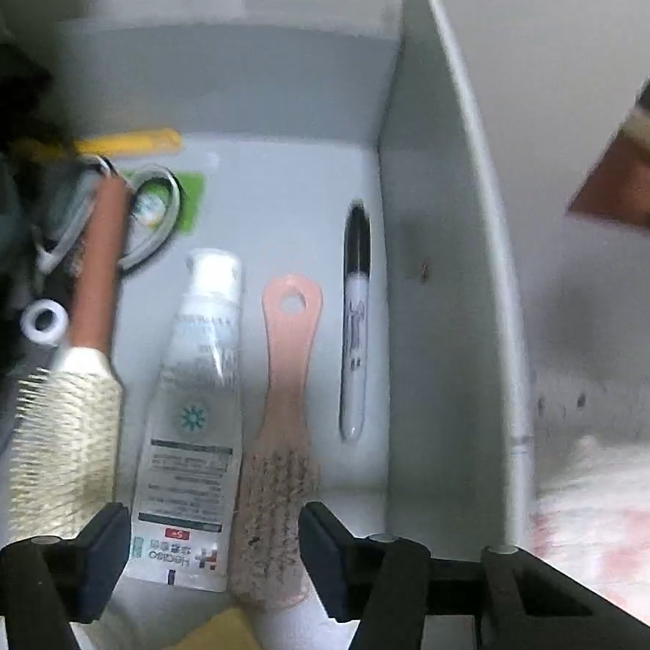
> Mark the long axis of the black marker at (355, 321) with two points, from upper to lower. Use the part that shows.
(355, 201) and (350, 442)
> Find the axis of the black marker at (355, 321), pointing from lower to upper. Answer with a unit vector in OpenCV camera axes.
x=0.04, y=-0.93, z=0.35
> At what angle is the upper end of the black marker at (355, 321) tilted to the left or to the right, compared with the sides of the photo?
Right by 1 degree
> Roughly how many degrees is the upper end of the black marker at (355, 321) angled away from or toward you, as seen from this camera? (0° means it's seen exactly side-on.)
Away by 22 degrees
